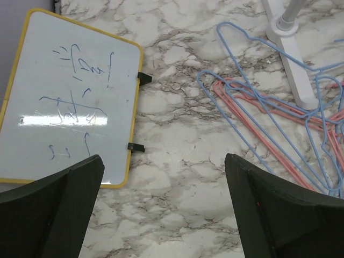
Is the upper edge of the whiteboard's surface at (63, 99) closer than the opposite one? No.
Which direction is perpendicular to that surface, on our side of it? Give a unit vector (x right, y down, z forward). x=0.46, y=-0.16, z=-0.87
